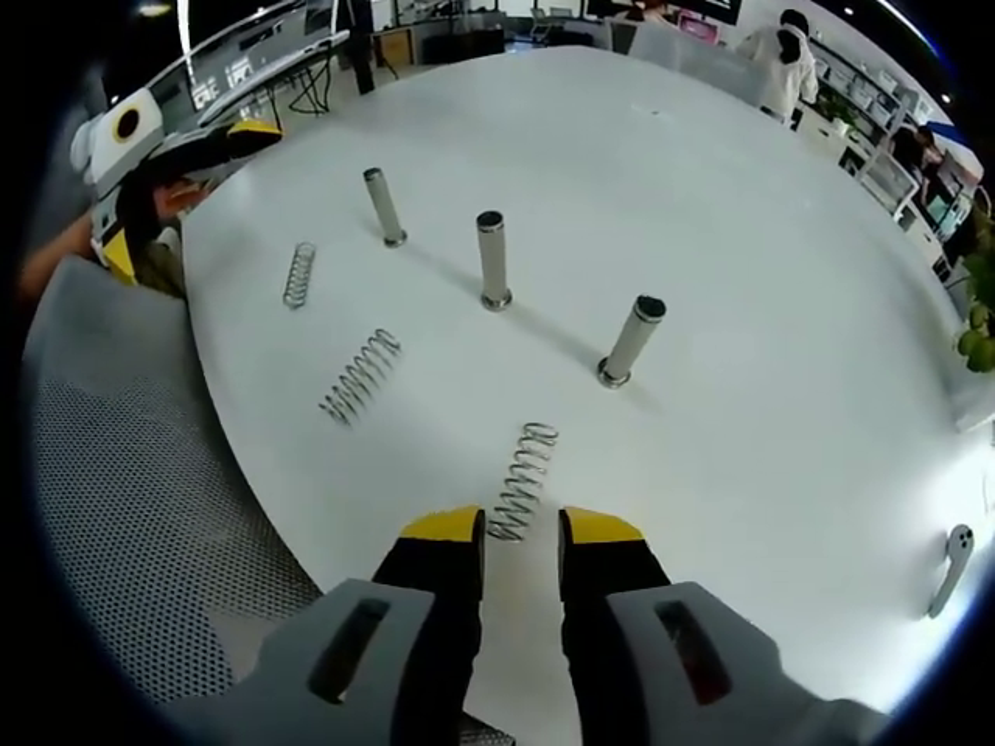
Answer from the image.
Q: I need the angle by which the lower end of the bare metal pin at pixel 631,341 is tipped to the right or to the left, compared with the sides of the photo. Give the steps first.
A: Ends: lower 605,385; upper 656,297
Result: Left by 30 degrees.
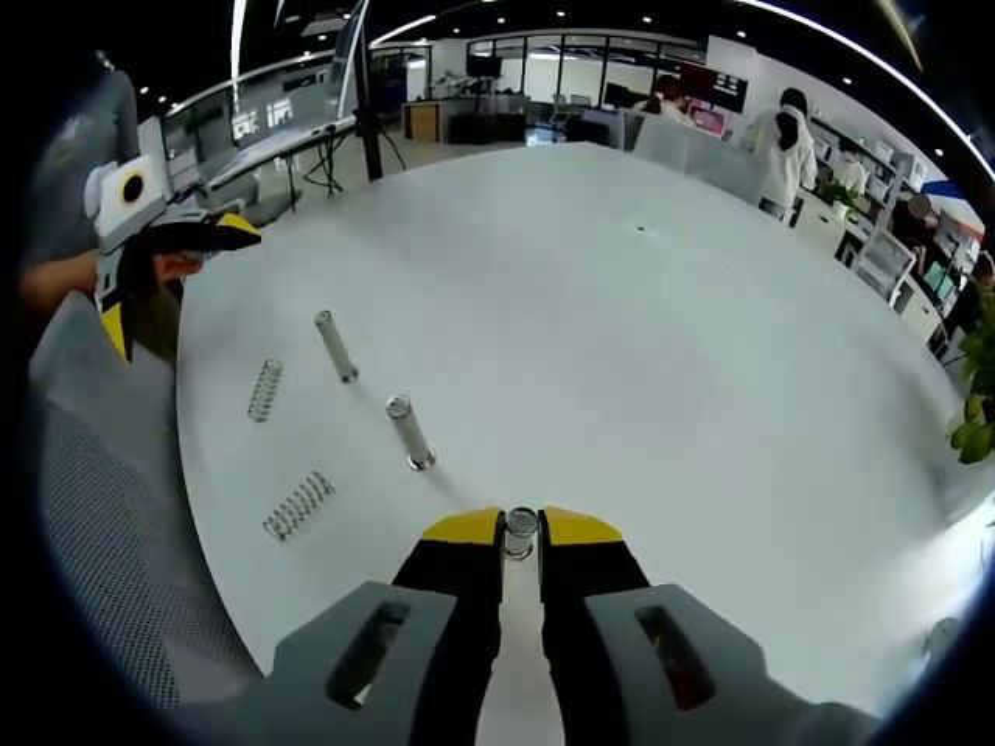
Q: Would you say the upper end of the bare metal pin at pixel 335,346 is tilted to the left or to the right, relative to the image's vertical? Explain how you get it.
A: Ends: upper 320,312; lower 352,381
Result: Left.
